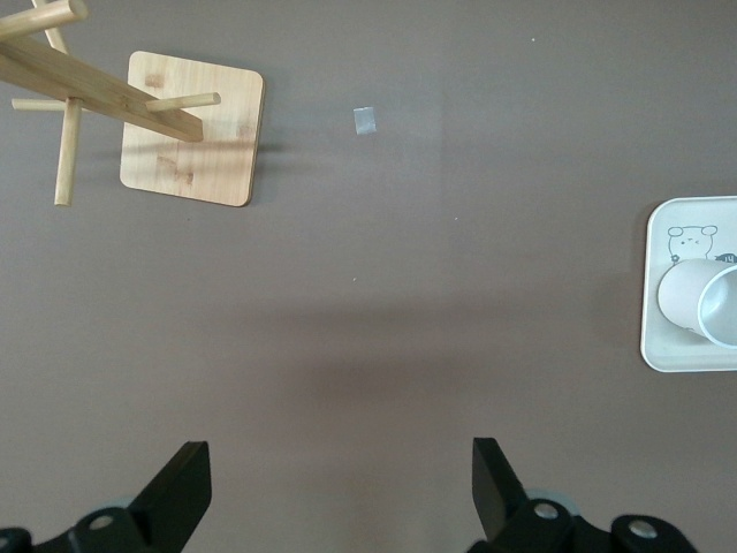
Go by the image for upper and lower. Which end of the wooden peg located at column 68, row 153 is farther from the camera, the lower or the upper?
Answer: upper
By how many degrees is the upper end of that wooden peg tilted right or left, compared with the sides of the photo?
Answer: 6 deg right
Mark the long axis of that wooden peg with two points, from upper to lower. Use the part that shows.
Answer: column 74, row 97 and column 62, row 206
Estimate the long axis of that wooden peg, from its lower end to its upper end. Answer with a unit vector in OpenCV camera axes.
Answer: [0.02, -0.99, 0.14]
